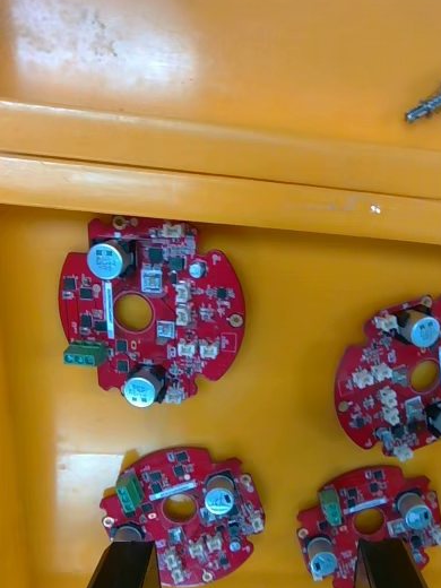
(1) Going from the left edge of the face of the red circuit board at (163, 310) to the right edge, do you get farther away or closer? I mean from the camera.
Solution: closer
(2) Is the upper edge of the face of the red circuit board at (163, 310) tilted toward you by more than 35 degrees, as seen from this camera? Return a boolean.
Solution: false
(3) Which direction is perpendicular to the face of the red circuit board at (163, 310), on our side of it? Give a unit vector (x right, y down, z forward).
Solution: [-0.14, 0.23, -0.96]
